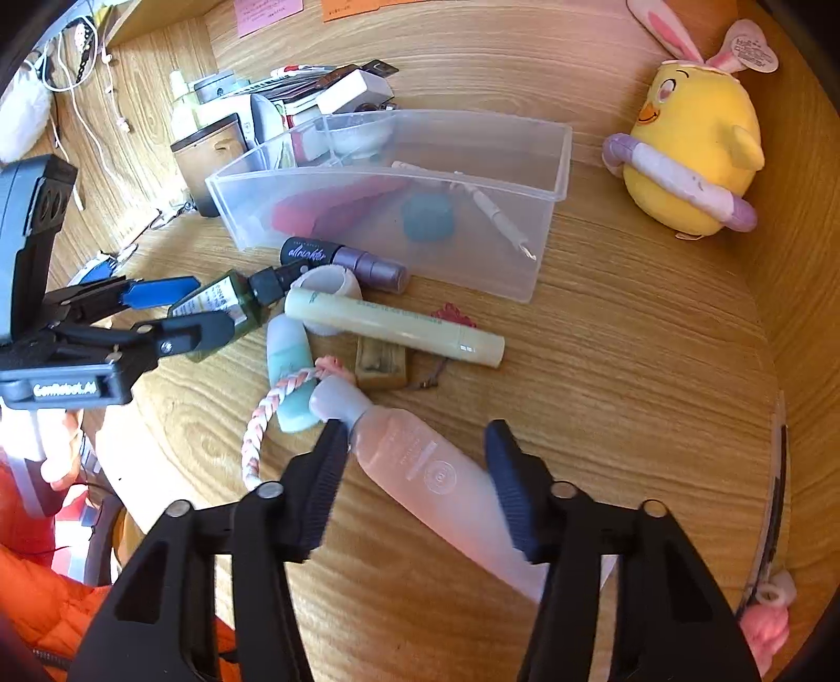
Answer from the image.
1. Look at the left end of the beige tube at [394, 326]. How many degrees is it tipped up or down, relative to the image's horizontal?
14° up
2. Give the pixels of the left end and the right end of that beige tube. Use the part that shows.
[285, 299] and [503, 355]
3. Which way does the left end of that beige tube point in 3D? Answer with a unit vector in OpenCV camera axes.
[-0.97, -0.25, -0.01]
